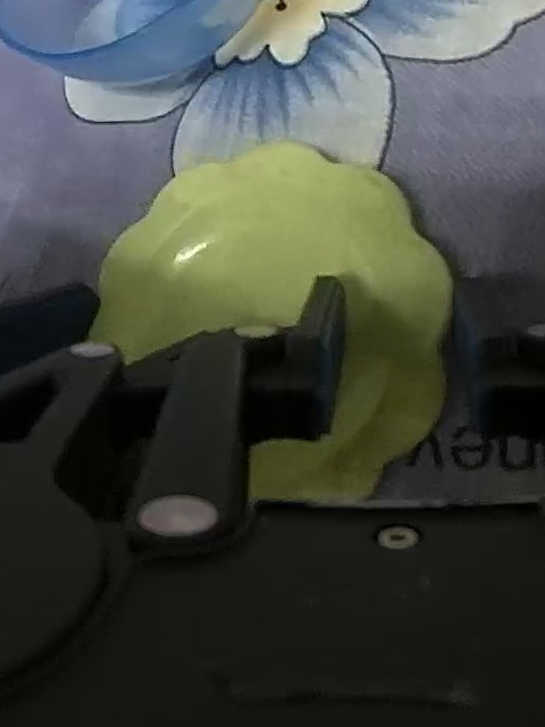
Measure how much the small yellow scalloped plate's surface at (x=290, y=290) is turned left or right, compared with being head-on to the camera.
22 deg left
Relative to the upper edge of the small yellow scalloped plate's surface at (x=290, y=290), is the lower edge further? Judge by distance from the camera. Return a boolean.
False
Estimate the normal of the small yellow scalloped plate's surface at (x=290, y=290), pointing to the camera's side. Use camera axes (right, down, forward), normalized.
(-0.39, -0.11, -0.91)
